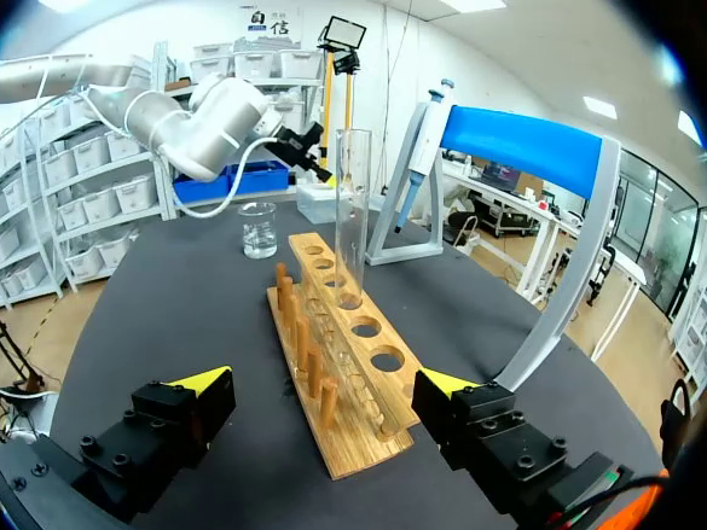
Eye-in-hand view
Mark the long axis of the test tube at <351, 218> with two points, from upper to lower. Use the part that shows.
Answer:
<353, 129> and <347, 308>
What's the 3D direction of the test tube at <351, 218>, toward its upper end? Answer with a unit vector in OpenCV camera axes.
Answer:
(0.05, -0.87, -0.49)
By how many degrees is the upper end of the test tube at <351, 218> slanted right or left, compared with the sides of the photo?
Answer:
2 degrees right.
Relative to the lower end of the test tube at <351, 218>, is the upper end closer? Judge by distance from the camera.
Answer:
Yes.
